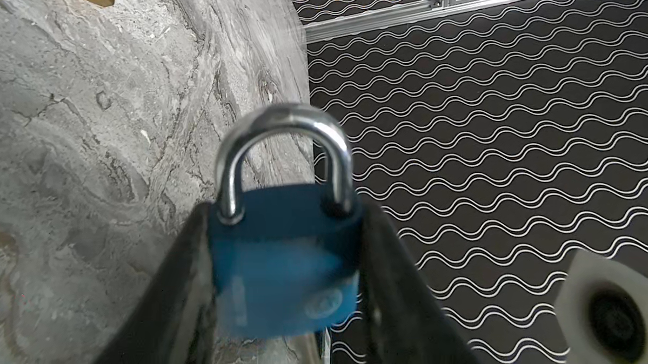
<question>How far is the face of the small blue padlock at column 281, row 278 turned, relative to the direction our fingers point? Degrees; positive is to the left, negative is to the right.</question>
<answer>-5</answer>
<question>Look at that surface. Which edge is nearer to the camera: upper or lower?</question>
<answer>upper</answer>
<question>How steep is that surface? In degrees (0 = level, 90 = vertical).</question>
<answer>76°</answer>
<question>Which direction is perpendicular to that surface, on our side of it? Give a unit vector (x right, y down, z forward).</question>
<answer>[0.18, 0.67, -0.72]</answer>
